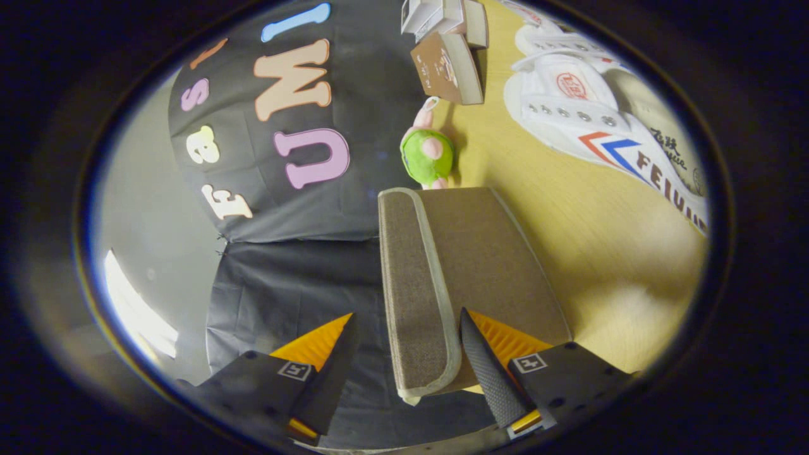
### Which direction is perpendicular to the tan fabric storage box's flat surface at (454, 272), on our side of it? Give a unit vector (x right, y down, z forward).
(0.11, -0.67, -0.74)

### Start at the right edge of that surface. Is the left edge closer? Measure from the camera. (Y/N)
Y

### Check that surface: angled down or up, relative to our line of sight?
up

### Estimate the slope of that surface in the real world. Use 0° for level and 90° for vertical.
86 degrees

